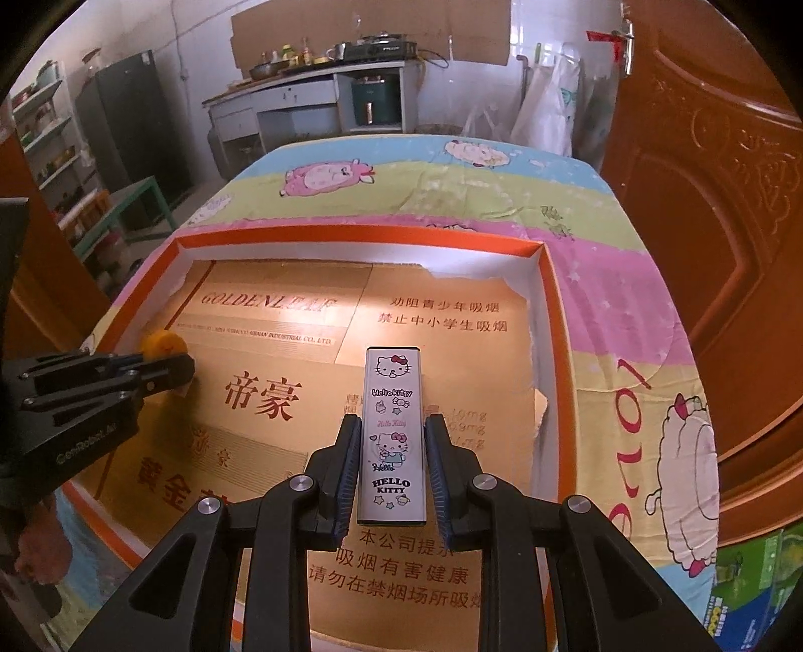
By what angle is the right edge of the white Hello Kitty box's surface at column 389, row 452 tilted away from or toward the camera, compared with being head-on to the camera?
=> 4° toward the camera
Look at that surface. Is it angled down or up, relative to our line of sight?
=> up
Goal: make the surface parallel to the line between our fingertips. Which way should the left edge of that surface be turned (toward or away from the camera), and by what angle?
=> turn it 3° toward the camera
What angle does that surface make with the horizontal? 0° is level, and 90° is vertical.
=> 1°
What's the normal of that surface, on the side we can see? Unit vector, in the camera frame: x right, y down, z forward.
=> (-0.03, -0.62, -0.78)
